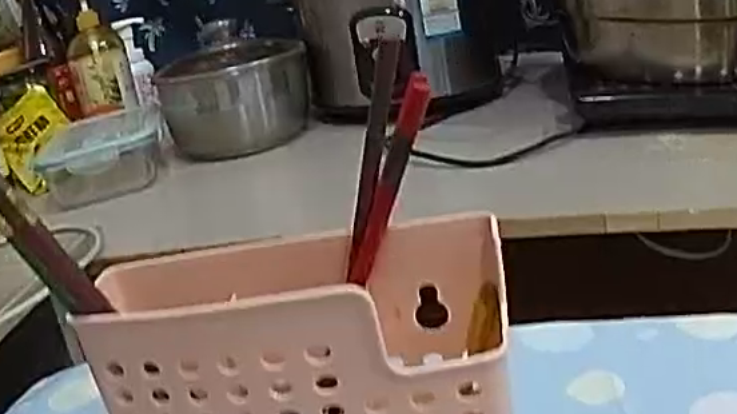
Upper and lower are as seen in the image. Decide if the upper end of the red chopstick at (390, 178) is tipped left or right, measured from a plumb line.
Right.

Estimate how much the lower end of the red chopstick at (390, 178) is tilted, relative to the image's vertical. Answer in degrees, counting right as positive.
-18

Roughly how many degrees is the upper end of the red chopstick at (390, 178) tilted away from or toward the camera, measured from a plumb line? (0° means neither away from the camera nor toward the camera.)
7 degrees toward.

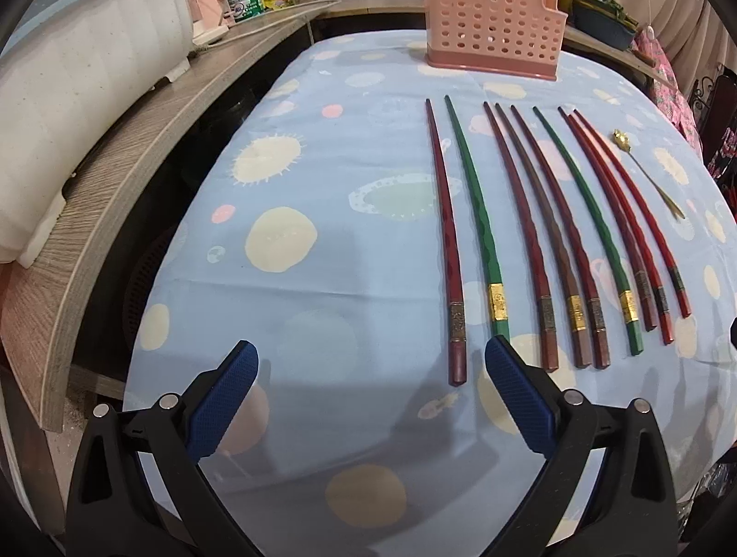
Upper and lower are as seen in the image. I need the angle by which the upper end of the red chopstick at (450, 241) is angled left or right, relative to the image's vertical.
6 degrees left.

